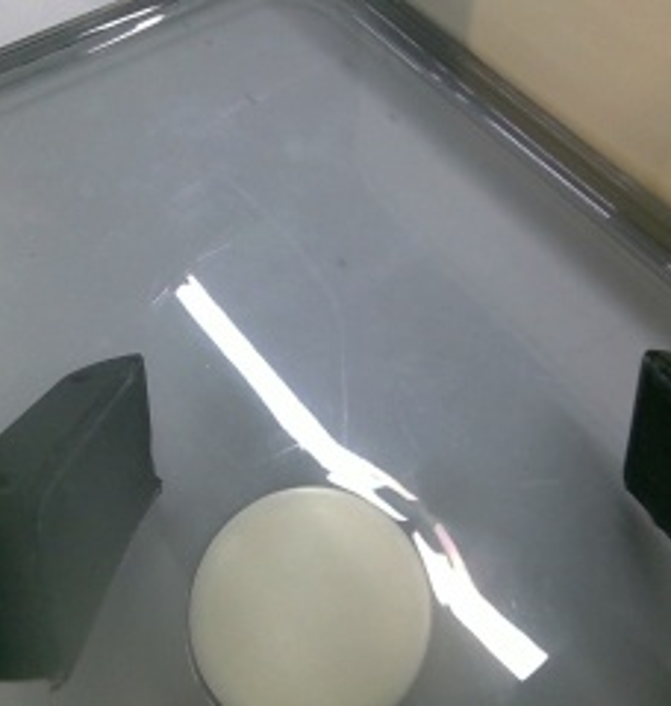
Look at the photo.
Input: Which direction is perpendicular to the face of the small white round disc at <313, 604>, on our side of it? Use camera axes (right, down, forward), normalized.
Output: x=0.01, y=-0.47, z=-0.88
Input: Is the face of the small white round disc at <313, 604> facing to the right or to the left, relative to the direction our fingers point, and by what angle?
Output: 0°
